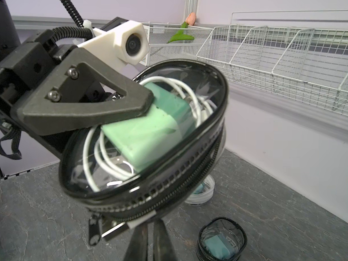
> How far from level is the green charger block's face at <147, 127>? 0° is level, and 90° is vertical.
27 degrees
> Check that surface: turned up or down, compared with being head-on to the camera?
up
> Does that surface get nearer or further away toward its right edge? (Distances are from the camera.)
nearer
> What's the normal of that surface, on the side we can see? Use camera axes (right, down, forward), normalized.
[-0.15, -0.62, -0.77]
